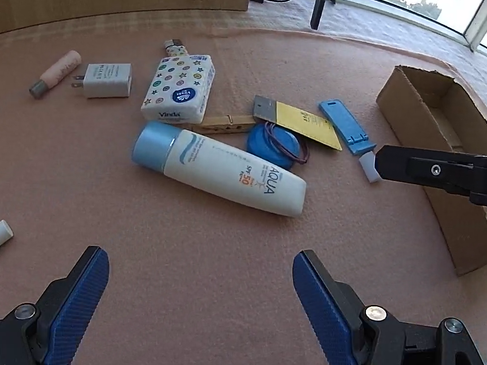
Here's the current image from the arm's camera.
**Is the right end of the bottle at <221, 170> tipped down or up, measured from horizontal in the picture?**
Down.

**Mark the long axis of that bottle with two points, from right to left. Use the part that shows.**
<305, 203> and <137, 138>

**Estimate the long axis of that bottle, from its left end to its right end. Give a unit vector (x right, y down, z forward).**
[0.93, 0.36, 0.12]

